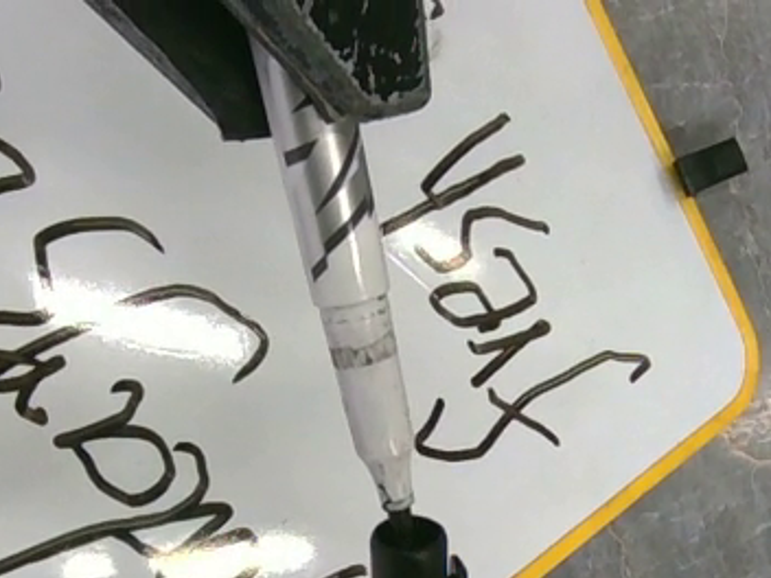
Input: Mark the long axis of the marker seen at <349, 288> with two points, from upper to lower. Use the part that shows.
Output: <289, 36> and <402, 512>
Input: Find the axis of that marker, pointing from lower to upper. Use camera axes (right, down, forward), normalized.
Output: [-0.21, -0.95, -0.22]
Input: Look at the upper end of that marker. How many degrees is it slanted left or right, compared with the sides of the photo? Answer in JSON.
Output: {"direction": "left", "degrees": 13}
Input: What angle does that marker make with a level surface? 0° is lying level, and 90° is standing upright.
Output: 8°.
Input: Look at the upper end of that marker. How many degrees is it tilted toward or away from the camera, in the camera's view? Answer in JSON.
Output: {"direction": "toward", "degrees": 13}
